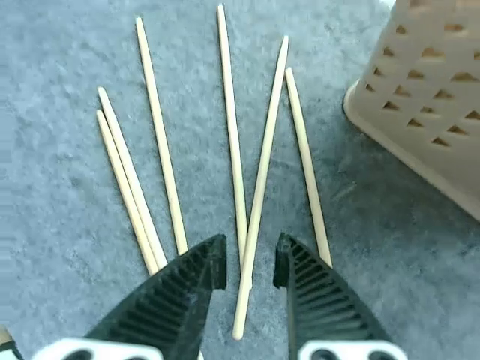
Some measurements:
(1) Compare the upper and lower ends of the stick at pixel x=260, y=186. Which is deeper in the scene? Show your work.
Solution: Ends: lower x=235, y=339; upper x=285, y=36
Axis, upper to lower (right, down, forward): x=-0.17, y=0.95, z=-0.27
Result: The upper end
